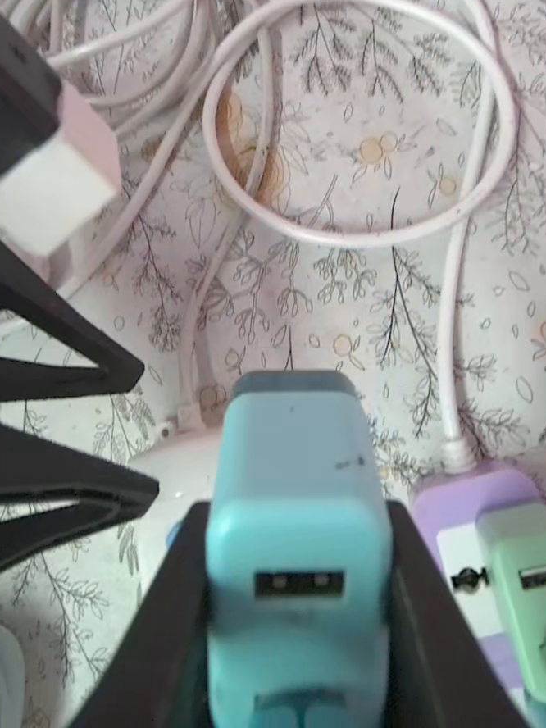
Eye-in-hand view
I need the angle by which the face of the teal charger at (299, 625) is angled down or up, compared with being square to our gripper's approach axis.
up by 18°
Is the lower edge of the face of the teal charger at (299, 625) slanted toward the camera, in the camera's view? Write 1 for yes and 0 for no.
0
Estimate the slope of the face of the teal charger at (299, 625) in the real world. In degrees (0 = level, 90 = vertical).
27°
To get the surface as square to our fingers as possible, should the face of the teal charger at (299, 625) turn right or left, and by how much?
0°
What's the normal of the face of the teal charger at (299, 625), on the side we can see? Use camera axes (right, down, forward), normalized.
x=-0.04, y=0.38, z=-0.92
